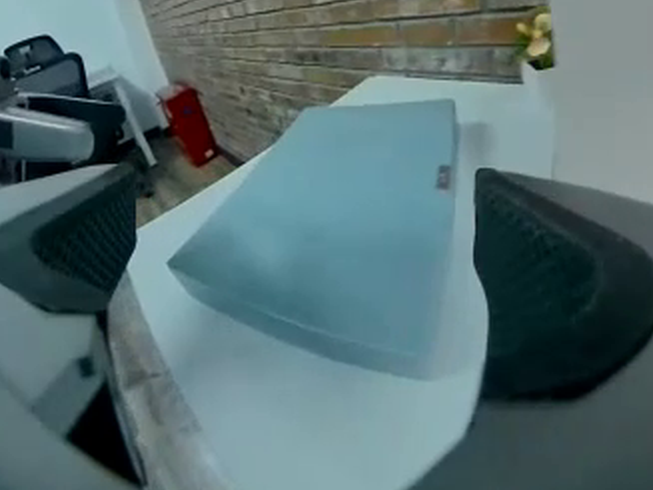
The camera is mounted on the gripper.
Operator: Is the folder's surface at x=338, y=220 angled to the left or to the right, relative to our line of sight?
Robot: to the left
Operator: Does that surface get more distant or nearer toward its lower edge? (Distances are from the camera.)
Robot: nearer
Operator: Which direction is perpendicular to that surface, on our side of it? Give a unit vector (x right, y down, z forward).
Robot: (-0.25, -0.61, -0.75)
